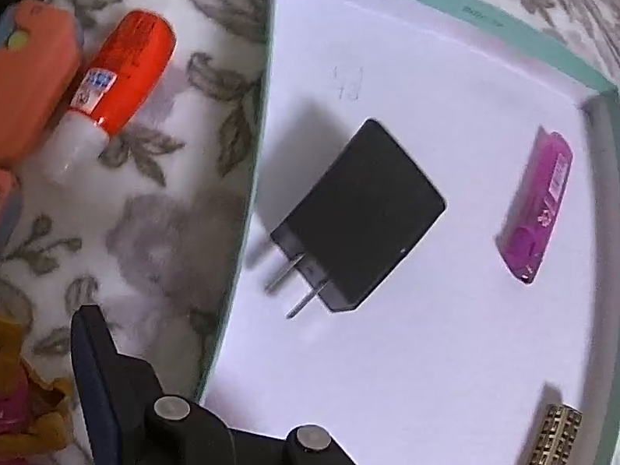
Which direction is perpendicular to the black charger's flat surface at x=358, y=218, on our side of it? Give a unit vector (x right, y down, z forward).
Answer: x=0.23, y=-0.15, z=-0.96
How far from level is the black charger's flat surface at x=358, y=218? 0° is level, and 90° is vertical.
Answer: 8°
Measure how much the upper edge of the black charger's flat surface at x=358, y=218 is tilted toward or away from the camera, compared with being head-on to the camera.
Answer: 11° away
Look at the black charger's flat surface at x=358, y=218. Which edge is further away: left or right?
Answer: Right
